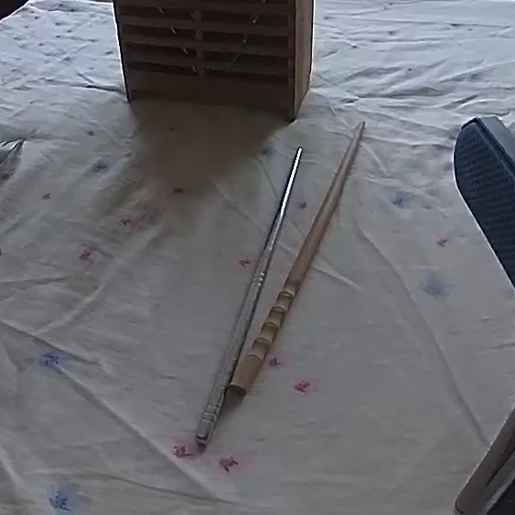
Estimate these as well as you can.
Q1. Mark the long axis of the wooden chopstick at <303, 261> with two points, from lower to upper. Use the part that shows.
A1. <234, 394> and <363, 122>

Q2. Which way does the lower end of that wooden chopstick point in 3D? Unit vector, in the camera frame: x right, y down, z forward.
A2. (-0.35, 0.65, -0.68)

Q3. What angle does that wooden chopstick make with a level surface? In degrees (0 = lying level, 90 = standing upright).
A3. 1°.

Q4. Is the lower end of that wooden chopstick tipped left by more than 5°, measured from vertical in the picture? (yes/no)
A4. Yes.

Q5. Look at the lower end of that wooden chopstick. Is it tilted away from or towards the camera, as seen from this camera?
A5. Towards.

